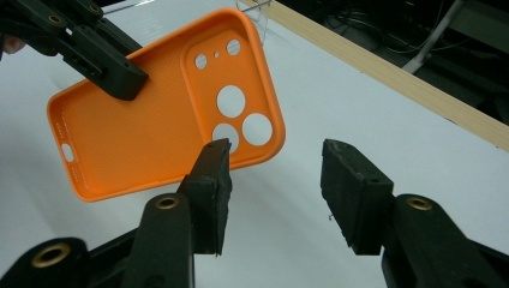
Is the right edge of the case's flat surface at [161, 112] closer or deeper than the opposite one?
closer

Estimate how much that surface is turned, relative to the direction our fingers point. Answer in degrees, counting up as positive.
5

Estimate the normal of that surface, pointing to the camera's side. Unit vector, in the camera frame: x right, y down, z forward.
(-0.30, 0.21, -0.93)

